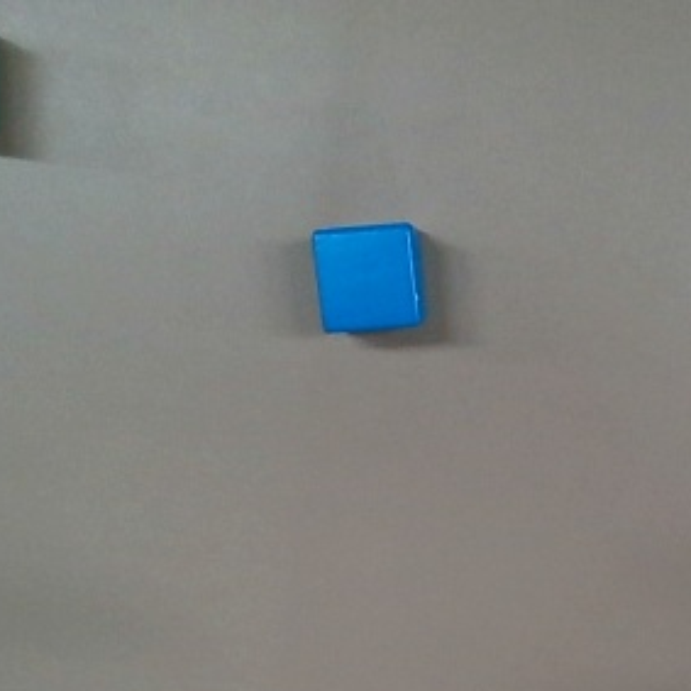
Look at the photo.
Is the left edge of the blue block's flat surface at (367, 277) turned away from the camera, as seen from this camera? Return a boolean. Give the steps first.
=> Normal (right, down, forward): x=-0.18, y=0.05, z=-0.98
Result: True
